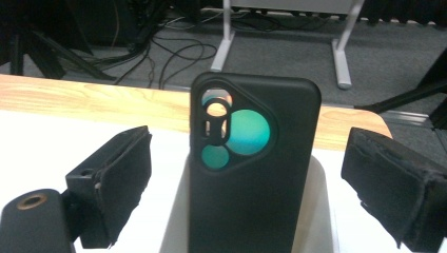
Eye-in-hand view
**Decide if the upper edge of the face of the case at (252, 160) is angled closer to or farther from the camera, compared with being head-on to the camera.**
closer to the camera

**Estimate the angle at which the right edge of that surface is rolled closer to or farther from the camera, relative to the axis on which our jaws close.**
closer to the camera by 6 degrees

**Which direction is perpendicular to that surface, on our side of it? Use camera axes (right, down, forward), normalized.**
x=-0.09, y=0.24, z=-0.97

